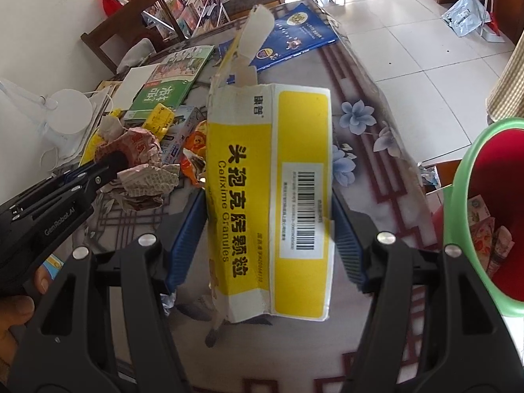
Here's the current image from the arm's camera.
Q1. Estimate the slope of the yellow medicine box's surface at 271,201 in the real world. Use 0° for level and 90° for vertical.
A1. 33 degrees.

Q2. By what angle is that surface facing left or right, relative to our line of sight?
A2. 0 degrees.

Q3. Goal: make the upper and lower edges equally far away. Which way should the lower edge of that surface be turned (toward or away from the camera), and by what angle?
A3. Turn it 7 degrees toward the camera.

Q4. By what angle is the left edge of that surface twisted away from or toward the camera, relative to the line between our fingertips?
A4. 1 degree away from the camera.

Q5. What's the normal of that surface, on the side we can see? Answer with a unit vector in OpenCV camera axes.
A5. x=-0.03, y=0.10, z=-0.99

